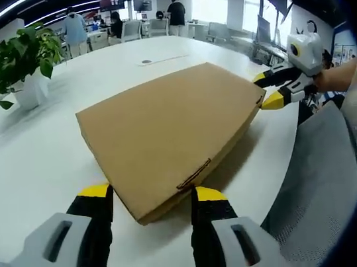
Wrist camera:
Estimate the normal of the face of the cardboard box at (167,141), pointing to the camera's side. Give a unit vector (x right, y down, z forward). x=0.09, y=-0.66, z=-0.75
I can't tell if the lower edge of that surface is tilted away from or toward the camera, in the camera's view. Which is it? Toward the camera
